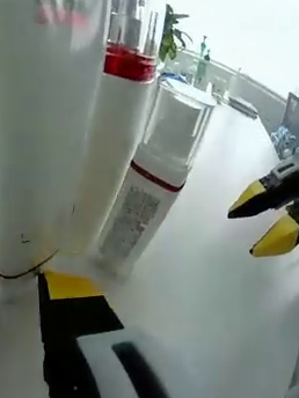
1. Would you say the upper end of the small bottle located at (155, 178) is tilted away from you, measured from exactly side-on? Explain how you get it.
Ends: upper (189, 85); lower (107, 265)
Axis, lower to upper (right, down, forward): x=0.41, y=-0.77, z=-0.49
Result: No.
